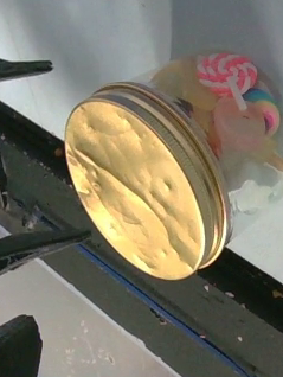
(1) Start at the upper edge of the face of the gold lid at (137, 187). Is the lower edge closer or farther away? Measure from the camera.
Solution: farther away
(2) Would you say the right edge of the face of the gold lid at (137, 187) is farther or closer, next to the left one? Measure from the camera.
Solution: closer
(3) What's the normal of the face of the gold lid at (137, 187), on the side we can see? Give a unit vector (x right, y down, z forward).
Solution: [-0.71, 0.44, -0.55]
